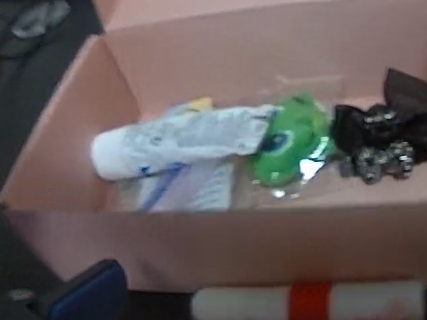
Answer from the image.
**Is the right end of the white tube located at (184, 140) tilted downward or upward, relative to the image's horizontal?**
up

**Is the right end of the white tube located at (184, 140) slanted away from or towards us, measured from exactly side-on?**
towards

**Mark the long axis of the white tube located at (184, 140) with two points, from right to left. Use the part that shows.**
(279, 121) and (91, 159)

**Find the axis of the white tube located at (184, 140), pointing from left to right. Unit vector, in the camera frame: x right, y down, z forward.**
(0.96, -0.18, -0.22)

